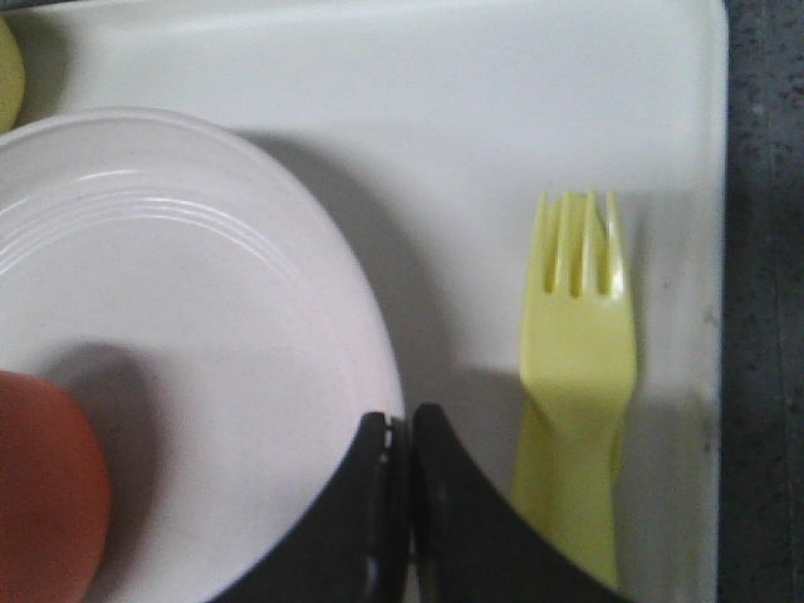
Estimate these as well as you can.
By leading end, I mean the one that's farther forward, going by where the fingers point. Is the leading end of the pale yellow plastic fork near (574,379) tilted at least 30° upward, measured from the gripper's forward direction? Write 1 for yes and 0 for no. 1
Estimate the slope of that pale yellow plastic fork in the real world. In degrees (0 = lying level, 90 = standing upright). 2°
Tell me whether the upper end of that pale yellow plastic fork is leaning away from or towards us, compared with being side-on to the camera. away
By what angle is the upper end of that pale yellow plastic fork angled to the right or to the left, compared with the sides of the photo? 2° right
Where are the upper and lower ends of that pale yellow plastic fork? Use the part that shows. (583,193) and (566,581)
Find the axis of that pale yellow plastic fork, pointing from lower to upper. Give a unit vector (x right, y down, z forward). x=0.13, y=-0.95, z=0.30
